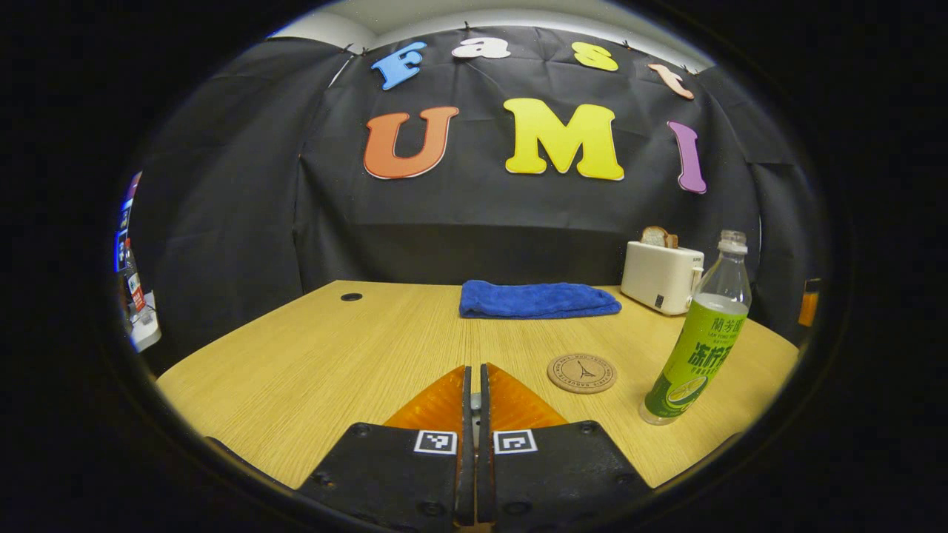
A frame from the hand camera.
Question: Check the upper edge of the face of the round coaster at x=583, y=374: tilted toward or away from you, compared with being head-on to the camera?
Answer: away from me

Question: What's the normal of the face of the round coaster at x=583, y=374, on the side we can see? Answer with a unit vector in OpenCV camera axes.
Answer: [0.00, -0.98, -0.18]

